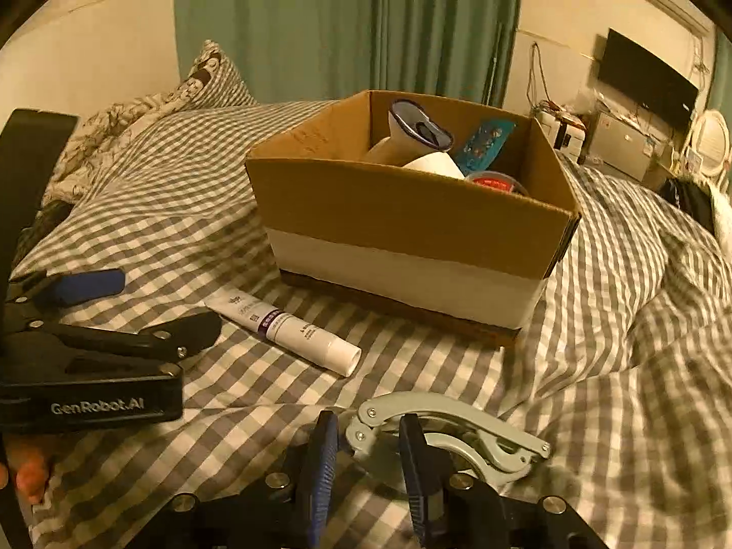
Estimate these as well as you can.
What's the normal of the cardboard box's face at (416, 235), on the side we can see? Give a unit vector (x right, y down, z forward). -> x=-0.37, y=0.64, z=-0.68
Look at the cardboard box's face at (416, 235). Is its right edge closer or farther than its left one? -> closer
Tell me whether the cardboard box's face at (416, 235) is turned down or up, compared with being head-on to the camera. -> down
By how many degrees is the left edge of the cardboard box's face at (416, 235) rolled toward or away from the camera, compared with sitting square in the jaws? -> away by 21 degrees
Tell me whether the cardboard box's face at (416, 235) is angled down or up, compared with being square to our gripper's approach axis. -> down
